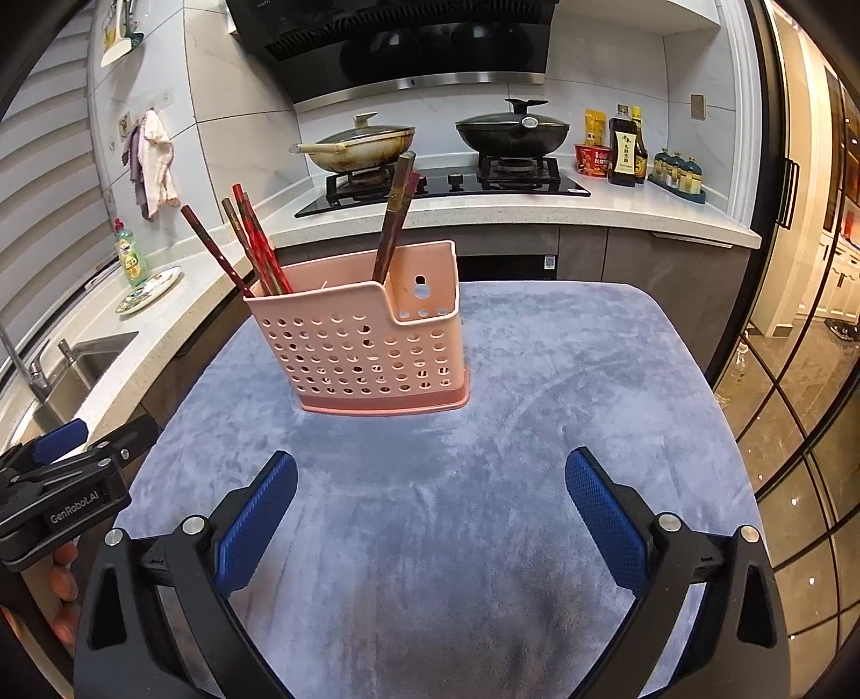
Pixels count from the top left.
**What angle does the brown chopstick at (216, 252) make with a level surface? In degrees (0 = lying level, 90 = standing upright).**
75 deg

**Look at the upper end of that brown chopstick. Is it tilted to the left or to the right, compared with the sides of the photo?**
left

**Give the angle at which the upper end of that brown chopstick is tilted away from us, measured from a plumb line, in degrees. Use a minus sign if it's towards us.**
6

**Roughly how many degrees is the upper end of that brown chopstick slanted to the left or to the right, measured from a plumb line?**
left by 14 deg

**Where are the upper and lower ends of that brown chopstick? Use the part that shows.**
(182, 206) and (252, 298)

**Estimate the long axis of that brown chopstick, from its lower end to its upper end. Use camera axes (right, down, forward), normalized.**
(-0.38, -0.67, -0.64)

